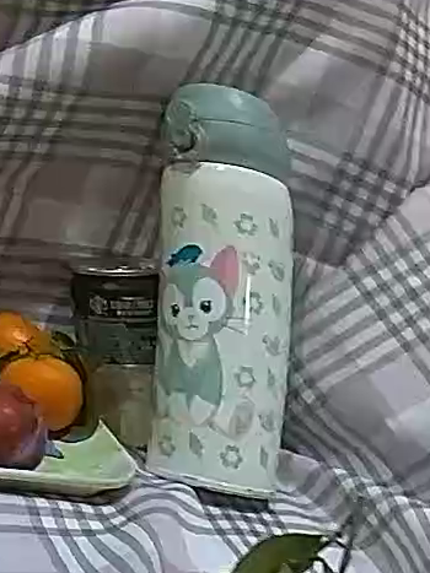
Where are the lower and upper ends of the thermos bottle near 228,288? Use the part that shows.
206,490 and 233,87

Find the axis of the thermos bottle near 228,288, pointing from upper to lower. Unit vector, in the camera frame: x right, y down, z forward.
x=-0.13, y=0.98, z=-0.13

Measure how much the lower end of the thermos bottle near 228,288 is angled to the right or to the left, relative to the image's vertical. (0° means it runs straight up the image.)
4 degrees left

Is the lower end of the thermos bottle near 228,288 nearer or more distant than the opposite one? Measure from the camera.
nearer

